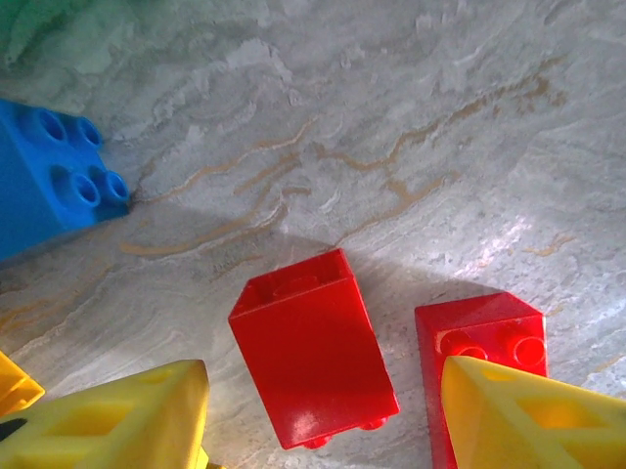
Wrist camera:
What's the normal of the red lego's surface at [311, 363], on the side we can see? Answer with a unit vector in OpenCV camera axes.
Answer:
[0.00, 0.20, -0.98]
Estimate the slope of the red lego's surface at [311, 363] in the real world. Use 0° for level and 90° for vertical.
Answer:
2 degrees
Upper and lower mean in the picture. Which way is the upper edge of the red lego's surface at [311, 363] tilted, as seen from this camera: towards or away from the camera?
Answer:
towards
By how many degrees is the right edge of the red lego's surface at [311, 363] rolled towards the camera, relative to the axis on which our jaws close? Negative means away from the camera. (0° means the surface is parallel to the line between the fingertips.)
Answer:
-2
